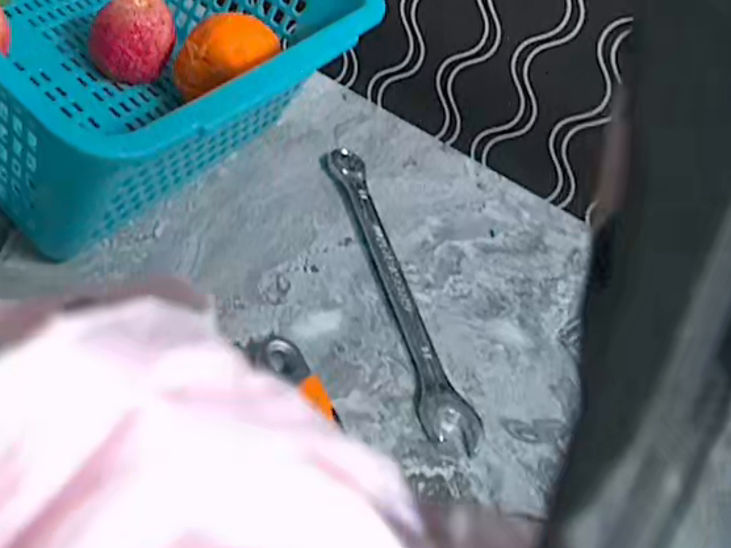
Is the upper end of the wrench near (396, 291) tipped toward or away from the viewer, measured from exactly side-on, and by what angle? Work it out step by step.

Ends: upper (338, 147); lower (463, 457)
Axis, lower to upper (right, down, forward): [-0.28, -0.74, 0.62]
Result: 38 degrees away.

